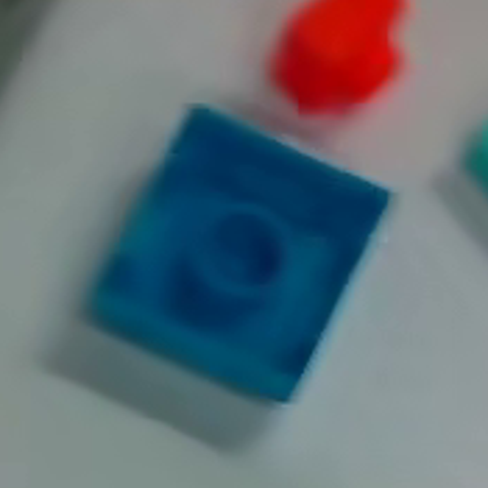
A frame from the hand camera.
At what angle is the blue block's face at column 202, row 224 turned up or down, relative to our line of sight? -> 25 degrees up
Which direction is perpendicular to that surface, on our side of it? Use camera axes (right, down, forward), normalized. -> (0.10, -0.41, -0.91)
